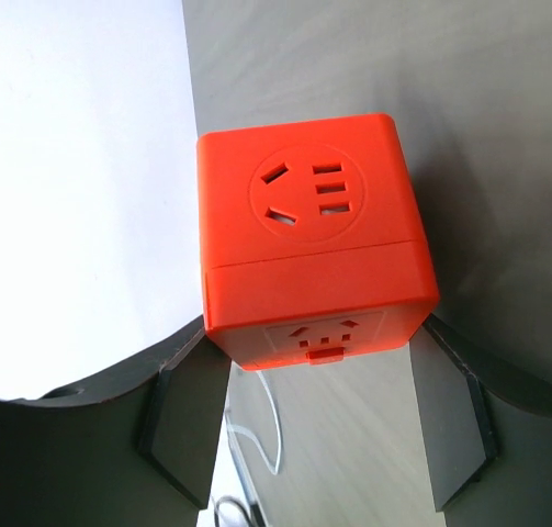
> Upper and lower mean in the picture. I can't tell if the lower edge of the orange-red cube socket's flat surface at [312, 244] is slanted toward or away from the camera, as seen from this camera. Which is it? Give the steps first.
Normal (right, down, forward): (-0.13, -0.39, -0.91)
Result: Toward the camera
